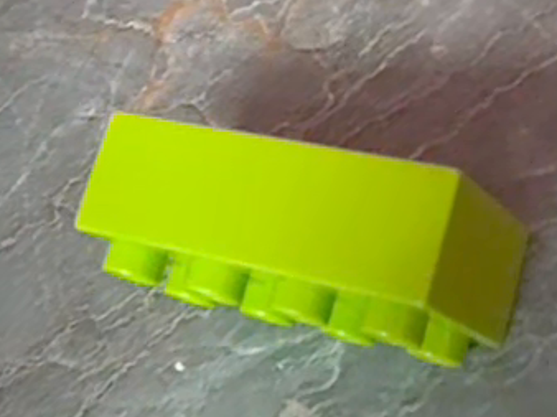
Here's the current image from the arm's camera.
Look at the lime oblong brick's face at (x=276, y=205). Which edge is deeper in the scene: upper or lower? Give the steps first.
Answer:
Normal (right, down, forward): (-0.51, -0.28, -0.81)
Result: The upper edge
